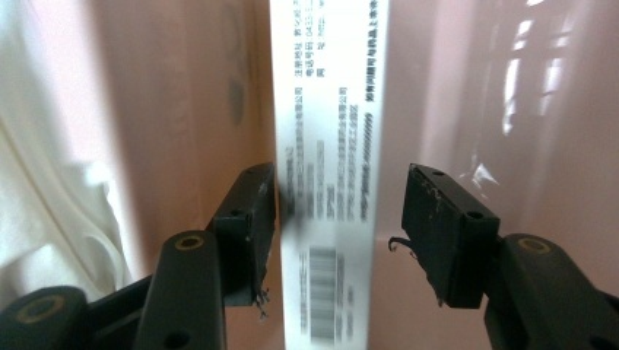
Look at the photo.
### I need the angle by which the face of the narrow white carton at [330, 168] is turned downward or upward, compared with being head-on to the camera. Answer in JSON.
{"direction": "down", "degrees": 15}

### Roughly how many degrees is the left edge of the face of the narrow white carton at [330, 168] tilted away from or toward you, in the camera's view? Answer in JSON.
{"direction": "away", "degrees": 3}

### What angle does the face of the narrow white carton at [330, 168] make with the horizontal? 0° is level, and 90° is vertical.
5°

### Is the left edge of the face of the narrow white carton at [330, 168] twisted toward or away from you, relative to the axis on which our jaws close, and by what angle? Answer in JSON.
{"direction": "away", "degrees": 7}

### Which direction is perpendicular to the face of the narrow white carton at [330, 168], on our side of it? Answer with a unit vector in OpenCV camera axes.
(-0.12, 0.28, -0.95)

